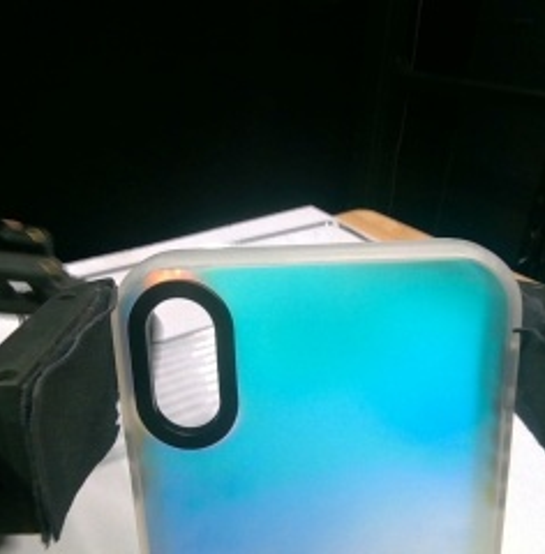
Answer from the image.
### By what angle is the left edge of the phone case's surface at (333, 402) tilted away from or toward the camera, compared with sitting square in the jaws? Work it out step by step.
Normal (right, down, forward): [0.02, 0.21, -0.98]
Line between the fingertips: [1.00, 0.01, 0.03]
Result: 0 deg

